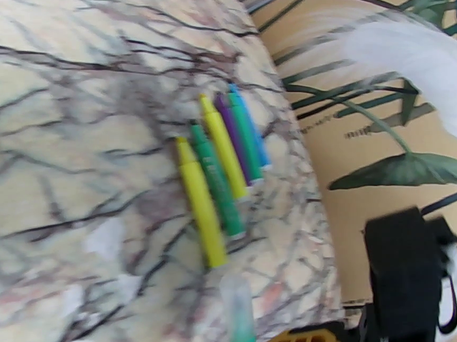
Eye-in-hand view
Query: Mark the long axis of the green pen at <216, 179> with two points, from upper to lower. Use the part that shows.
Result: <192, 120> and <238, 238>
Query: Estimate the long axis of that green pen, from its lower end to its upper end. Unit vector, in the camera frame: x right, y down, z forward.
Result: [-0.36, -0.93, -0.02]
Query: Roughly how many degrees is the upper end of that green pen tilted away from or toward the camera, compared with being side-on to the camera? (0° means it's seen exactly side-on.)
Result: toward the camera by 2°
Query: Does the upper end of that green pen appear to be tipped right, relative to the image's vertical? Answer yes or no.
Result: no
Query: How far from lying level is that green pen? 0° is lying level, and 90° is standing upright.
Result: 1°
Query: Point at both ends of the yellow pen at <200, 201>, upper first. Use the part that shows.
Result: <179, 136> and <219, 265>
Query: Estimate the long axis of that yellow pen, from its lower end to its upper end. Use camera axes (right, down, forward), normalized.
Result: [-0.31, -0.95, 0.07]
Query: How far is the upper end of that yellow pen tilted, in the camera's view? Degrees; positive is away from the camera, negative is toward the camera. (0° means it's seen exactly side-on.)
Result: 1
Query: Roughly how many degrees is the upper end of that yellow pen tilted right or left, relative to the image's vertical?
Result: left by 17°
